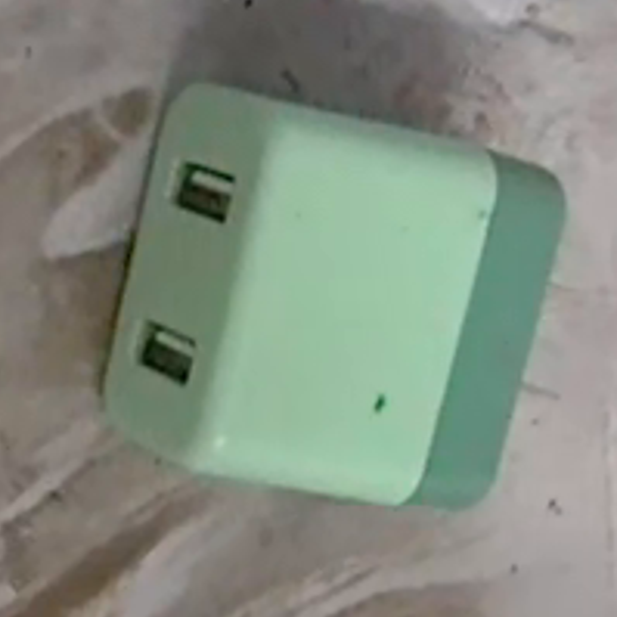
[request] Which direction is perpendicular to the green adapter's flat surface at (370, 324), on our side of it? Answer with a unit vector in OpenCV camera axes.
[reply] [0.53, 0.23, -0.81]
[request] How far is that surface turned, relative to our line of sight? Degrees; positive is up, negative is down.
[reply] -17
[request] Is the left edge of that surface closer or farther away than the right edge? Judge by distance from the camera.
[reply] Closer
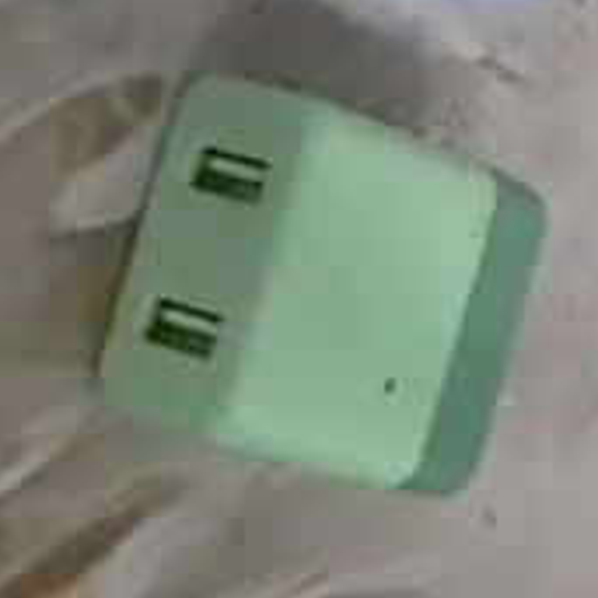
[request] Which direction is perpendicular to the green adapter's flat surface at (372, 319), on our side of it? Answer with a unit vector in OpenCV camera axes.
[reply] [0.63, 0.19, -0.76]
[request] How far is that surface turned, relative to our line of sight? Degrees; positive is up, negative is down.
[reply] -15
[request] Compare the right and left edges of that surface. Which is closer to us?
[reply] Left
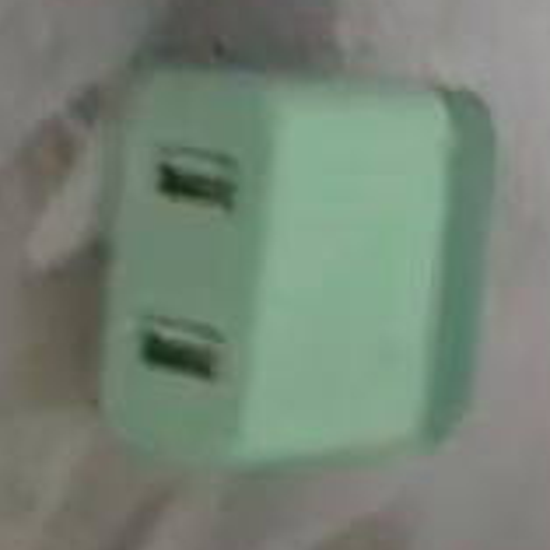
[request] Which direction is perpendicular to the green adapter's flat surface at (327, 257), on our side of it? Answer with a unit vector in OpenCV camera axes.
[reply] [0.73, 0.17, -0.66]
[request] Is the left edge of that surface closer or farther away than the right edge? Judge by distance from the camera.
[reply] Closer
